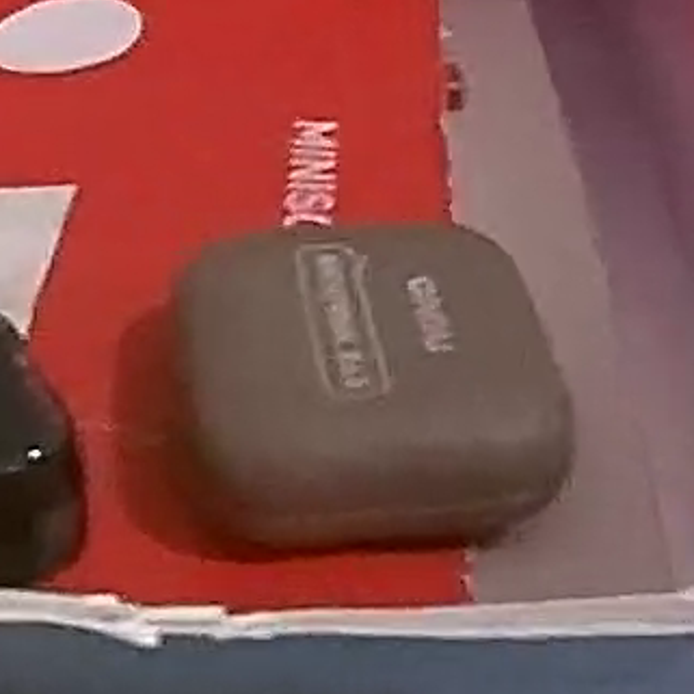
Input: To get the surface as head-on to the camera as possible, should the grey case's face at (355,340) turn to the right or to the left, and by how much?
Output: Turn it 4° left
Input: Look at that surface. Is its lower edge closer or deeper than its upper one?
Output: Closer
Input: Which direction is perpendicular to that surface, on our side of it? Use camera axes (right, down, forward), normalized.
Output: (0.04, -0.72, -0.69)
